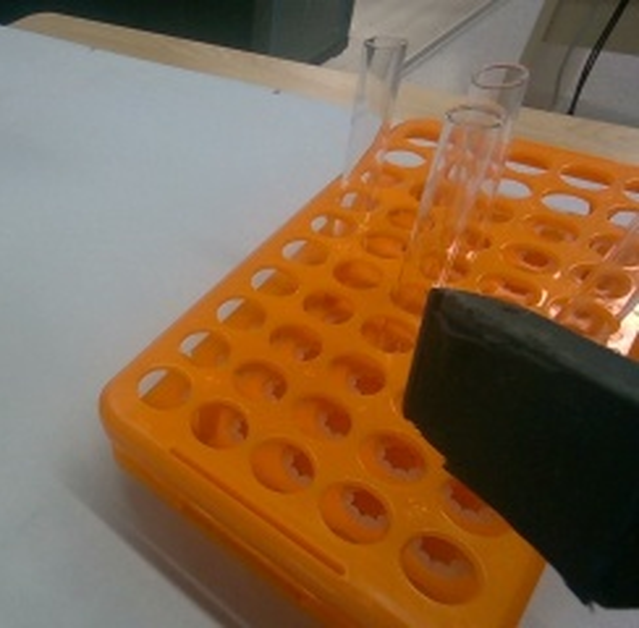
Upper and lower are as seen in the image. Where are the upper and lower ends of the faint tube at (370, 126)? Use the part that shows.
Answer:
(388, 37) and (354, 207)
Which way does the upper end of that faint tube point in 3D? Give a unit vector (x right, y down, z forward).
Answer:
(0.11, -0.64, -0.76)
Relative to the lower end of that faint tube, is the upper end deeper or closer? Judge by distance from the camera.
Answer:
Closer.
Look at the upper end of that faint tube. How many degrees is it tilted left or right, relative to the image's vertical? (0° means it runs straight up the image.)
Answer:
Right by 11 degrees.
